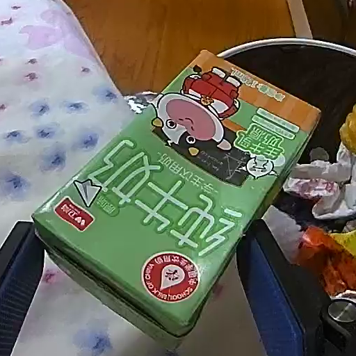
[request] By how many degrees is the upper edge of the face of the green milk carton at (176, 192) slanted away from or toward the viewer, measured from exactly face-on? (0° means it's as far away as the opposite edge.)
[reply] Away from the viewer by 32°.
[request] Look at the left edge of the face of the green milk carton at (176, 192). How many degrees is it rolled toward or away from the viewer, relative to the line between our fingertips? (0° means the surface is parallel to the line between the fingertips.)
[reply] Toward the viewer by 1°.
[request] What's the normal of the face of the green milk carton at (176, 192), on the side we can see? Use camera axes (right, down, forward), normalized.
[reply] (0.11, -0.55, -0.83)
